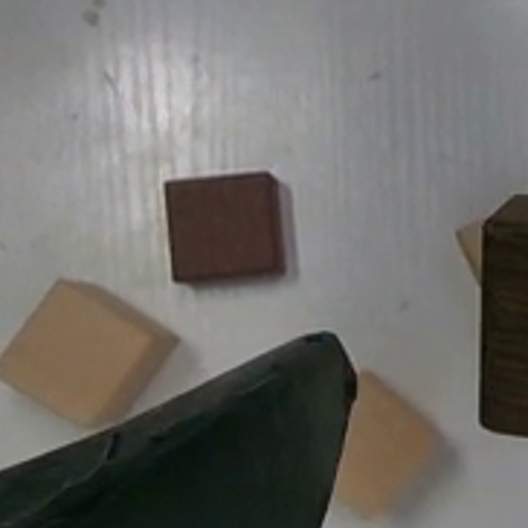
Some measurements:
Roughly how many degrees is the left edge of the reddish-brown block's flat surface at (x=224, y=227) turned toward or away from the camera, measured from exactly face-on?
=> 12 degrees away from the camera
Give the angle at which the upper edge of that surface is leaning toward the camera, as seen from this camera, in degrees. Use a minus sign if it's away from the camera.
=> -7
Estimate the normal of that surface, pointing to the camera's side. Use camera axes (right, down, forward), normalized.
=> [-0.17, -0.09, -0.98]
